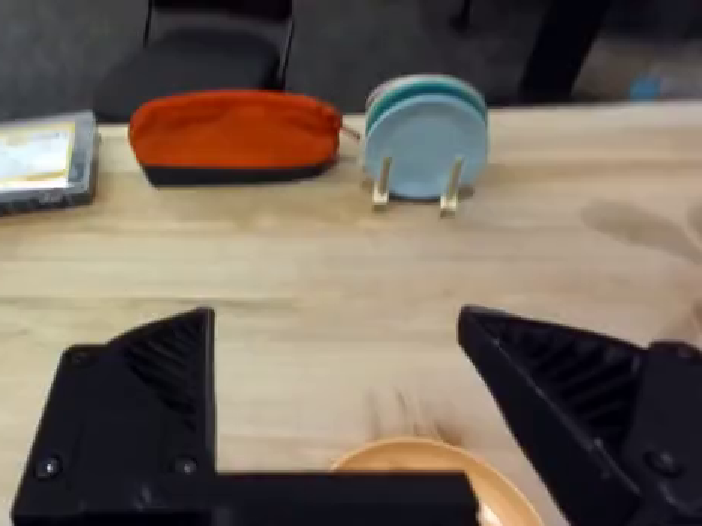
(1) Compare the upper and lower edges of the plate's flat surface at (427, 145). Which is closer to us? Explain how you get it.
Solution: Normal (right, down, forward): [-0.05, 0.70, -0.71]
Result: upper
